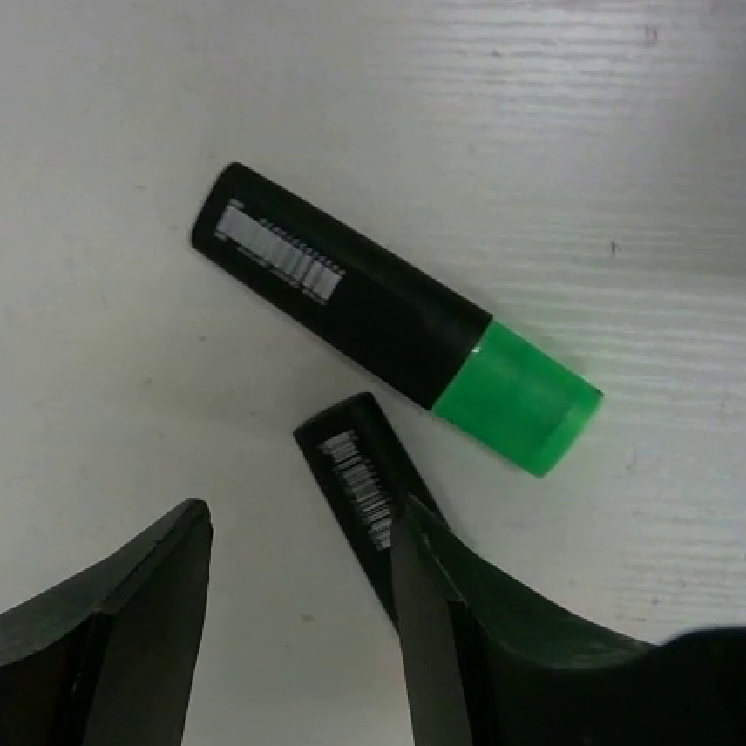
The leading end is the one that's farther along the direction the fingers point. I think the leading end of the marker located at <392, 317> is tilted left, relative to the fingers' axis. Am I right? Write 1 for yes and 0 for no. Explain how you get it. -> Ends: left <210, 193>; right <573, 442>
Axis, right to left (right, down, forward): x=-0.82, y=-0.57, z=0.06
Fingers: x=-0.05, y=-0.72, z=0.69
Result: 1
